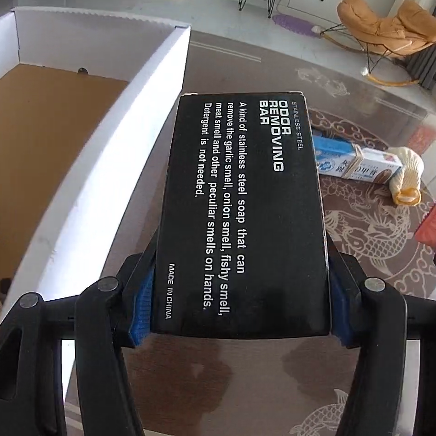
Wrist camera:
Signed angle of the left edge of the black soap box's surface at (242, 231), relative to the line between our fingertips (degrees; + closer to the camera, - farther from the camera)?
-2
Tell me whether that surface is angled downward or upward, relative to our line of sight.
Up.
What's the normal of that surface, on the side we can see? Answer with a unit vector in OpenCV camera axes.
(-0.08, -0.37, -0.92)
